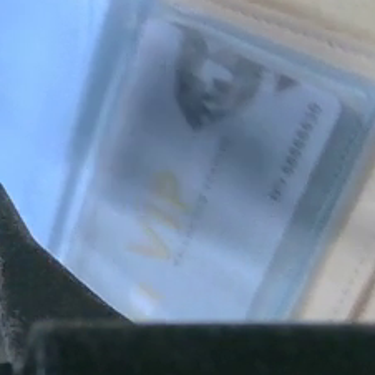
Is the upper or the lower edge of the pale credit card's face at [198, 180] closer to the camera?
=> the upper edge
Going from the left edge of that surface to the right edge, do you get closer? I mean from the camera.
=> yes
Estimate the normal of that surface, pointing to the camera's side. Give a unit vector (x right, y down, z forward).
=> (-0.48, 0.17, -0.86)
